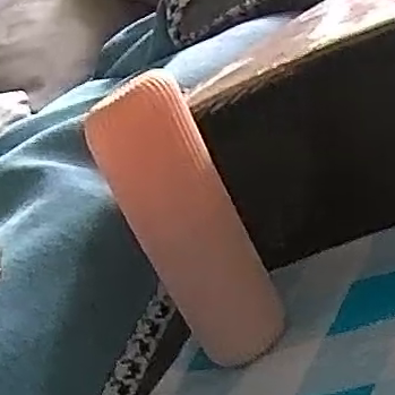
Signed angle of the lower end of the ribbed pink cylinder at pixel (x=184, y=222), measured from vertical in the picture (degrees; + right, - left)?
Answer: 25
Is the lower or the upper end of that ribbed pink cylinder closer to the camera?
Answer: Upper.
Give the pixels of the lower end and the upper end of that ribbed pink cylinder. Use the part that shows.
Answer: (x=254, y=358) and (x=124, y=83)
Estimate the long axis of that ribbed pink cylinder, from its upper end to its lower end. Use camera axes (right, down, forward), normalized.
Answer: x=0.45, y=0.85, z=0.26
